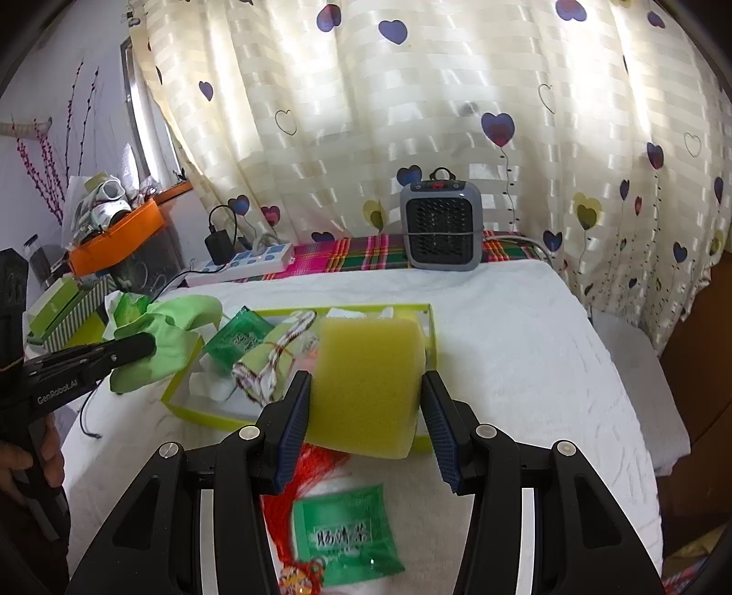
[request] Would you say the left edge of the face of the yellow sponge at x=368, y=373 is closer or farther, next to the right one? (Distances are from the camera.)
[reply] Farther.
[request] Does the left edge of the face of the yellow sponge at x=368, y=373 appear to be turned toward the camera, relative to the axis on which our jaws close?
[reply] No.
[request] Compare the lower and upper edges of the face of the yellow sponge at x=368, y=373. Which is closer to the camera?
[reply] Lower.
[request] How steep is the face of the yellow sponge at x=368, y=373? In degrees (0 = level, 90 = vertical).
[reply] 22 degrees.
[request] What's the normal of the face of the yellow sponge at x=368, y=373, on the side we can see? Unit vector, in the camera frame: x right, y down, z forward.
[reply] x=-0.17, y=-0.50, z=-0.85
